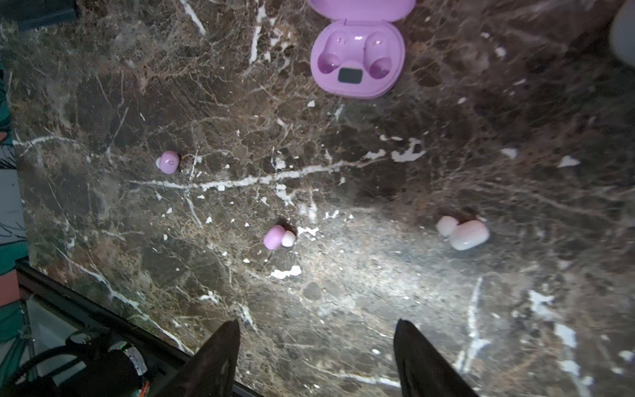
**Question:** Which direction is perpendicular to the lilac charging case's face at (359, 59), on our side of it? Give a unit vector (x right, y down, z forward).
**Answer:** x=-0.36, y=0.12, z=-0.93

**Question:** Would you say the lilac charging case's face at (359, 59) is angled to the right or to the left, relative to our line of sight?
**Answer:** left

